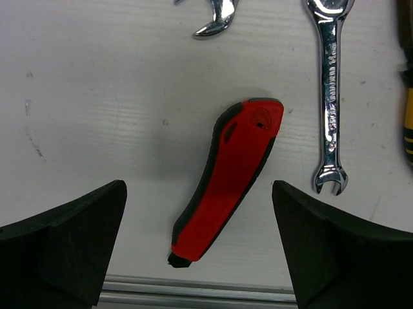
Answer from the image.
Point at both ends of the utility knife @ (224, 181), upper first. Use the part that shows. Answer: (269, 96) and (176, 268)
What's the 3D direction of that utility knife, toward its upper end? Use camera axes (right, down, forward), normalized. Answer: [0.41, -0.84, -0.36]
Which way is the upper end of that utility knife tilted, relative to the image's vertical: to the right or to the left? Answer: right
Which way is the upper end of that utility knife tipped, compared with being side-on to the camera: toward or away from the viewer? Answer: toward
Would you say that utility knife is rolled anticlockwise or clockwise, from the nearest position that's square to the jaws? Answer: clockwise
